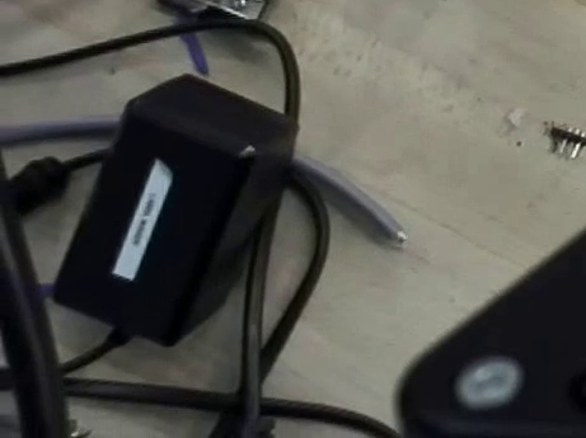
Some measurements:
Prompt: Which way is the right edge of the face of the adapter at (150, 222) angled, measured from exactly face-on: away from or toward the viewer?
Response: toward

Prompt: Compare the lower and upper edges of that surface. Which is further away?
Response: lower

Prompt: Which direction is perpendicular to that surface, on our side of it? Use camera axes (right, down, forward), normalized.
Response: x=-0.39, y=0.30, z=-0.87

